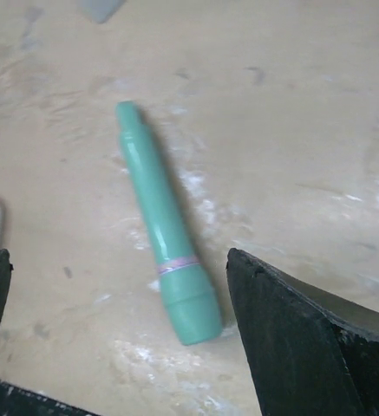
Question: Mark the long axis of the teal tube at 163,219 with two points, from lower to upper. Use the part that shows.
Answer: 203,341 and 125,101

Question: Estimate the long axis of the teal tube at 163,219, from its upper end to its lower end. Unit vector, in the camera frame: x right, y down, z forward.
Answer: [0.32, 0.91, -0.27]

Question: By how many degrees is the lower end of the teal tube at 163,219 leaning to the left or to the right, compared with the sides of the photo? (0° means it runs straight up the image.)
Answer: right by 18 deg

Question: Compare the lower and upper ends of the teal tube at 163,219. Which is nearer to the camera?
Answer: lower

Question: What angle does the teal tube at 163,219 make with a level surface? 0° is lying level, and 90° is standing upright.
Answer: 4 deg

